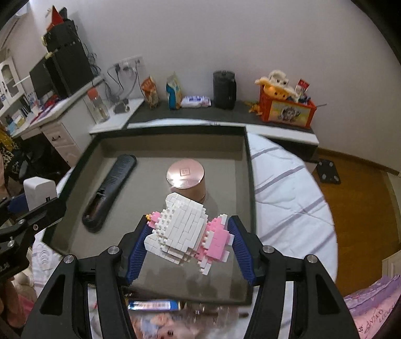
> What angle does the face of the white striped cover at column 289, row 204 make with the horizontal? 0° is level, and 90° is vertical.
1 deg
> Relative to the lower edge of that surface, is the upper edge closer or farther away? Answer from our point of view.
farther away
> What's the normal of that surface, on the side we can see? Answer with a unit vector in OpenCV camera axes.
[-0.08, -0.63, -0.77]
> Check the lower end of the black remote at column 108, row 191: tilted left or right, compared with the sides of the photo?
left
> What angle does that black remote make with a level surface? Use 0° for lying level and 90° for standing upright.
0 deg
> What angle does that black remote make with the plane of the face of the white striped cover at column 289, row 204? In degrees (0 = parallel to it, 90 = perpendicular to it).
0 deg
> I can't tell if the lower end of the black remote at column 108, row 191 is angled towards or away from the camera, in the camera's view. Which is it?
towards the camera
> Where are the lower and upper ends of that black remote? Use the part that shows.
column 88, row 231 and column 131, row 154
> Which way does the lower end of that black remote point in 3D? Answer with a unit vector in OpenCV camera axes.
[-0.25, 0.76, -0.60]
